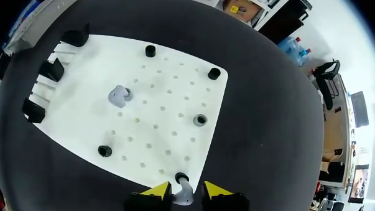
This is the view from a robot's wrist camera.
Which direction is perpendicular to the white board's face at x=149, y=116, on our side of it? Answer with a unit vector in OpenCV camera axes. x=0.21, y=-0.29, z=-0.93
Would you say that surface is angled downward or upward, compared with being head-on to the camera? Upward
